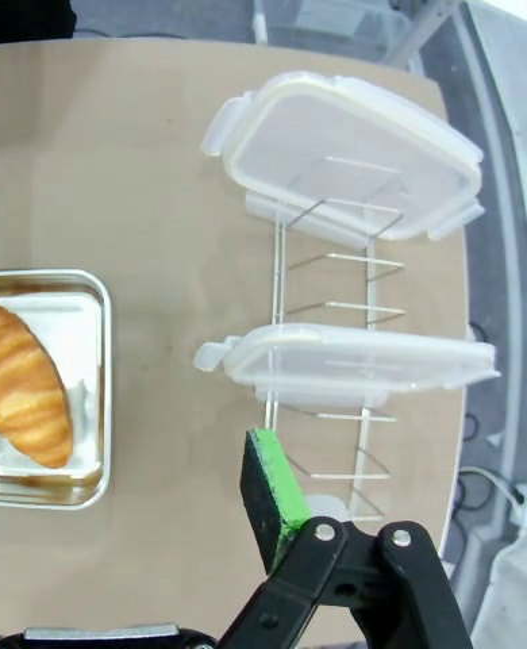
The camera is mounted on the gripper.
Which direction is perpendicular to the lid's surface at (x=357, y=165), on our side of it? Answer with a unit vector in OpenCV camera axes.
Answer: [-0.13, 0.96, -0.26]
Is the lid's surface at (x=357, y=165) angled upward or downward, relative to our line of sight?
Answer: downward
